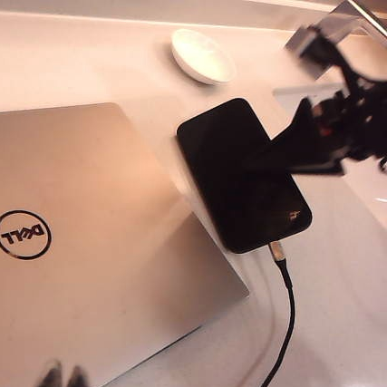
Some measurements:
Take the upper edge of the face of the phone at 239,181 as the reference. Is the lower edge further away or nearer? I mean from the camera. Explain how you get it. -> Normal (right, down, forward): x=-0.37, y=-0.34, z=-0.86
Result: nearer
